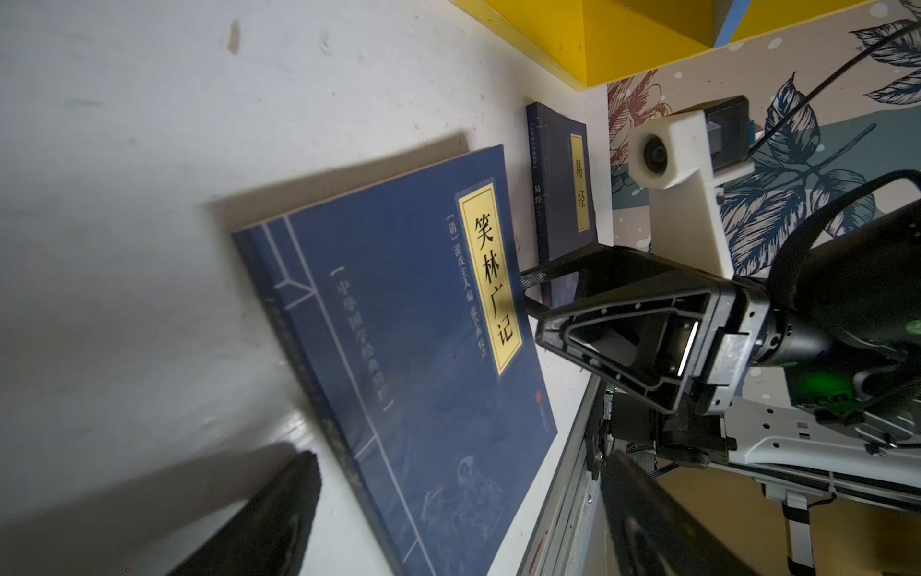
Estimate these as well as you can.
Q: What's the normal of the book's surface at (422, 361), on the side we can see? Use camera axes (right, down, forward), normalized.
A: x=0.81, y=0.00, z=-0.59
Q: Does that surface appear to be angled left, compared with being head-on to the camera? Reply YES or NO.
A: NO
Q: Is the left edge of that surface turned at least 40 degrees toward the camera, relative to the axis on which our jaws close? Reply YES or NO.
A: YES
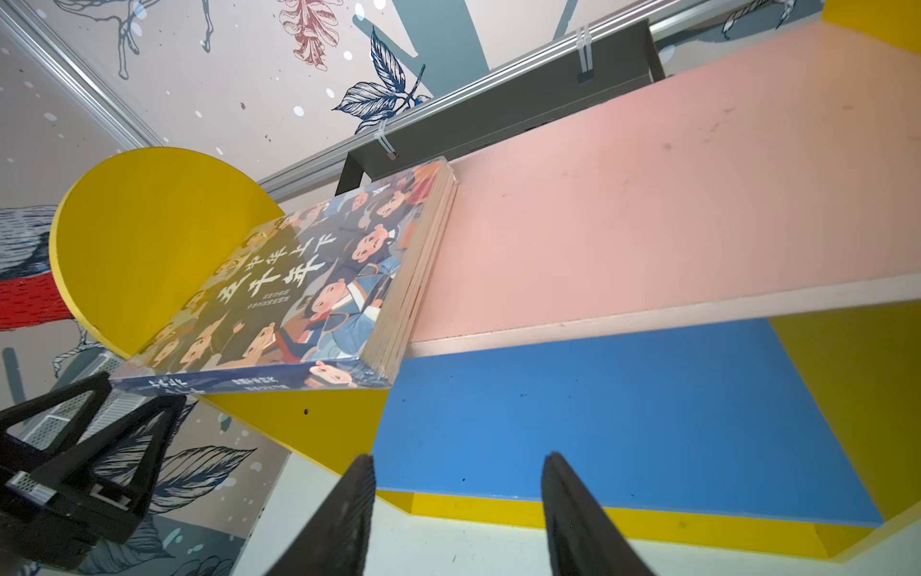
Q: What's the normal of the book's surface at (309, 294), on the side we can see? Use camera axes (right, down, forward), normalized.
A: x=-0.42, y=-0.65, z=-0.63
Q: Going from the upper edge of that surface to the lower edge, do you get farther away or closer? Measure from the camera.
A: Closer
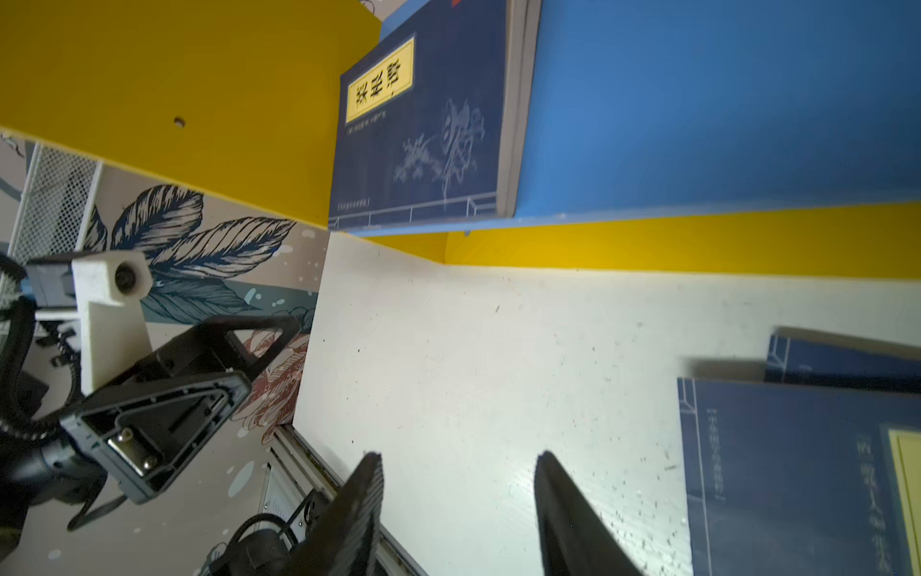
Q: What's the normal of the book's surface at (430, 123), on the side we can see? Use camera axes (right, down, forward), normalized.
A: x=-0.68, y=-0.03, z=-0.74
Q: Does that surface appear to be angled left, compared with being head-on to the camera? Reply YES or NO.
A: YES
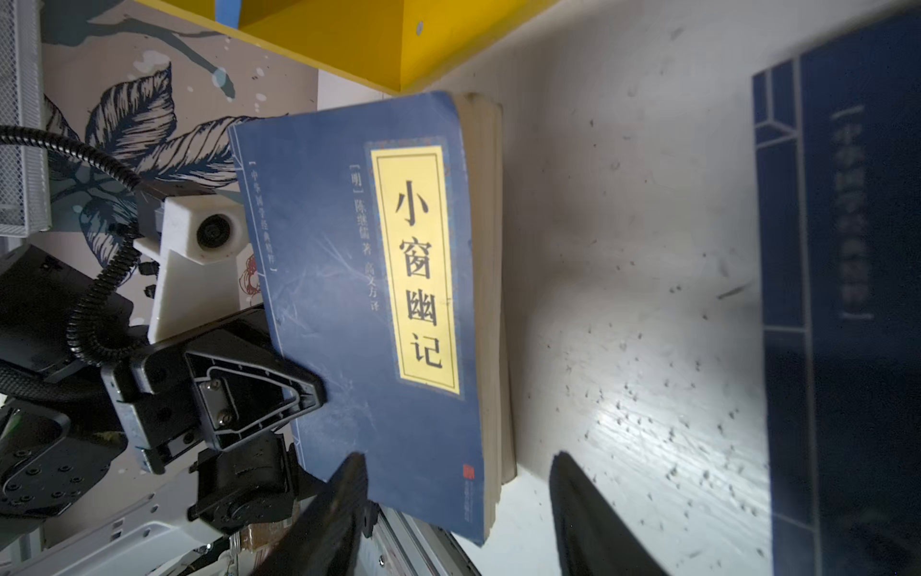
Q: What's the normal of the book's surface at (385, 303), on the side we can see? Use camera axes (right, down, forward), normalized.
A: x=-0.42, y=0.34, z=-0.84
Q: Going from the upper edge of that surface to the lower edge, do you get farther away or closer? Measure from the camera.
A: Farther away
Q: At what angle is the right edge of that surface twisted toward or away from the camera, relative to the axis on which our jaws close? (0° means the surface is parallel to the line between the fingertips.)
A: 26 degrees toward the camera
